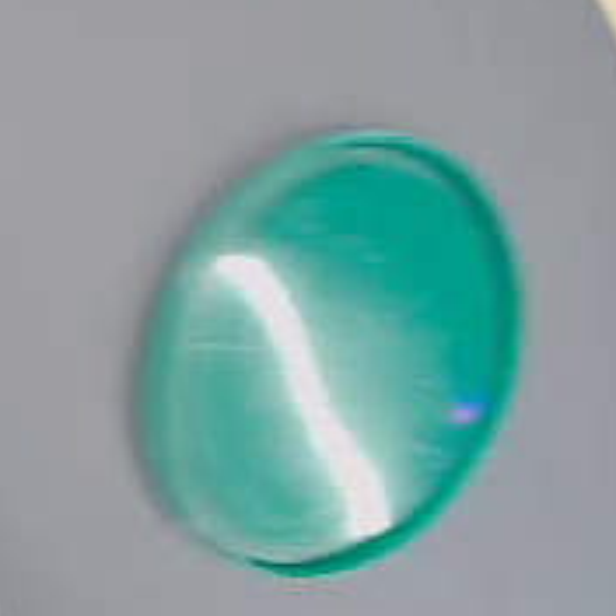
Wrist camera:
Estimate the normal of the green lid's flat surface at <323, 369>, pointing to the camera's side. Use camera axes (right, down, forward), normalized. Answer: x=0.41, y=0.03, z=-0.91
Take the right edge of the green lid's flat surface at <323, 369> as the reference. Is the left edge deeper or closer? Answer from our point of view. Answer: Closer.
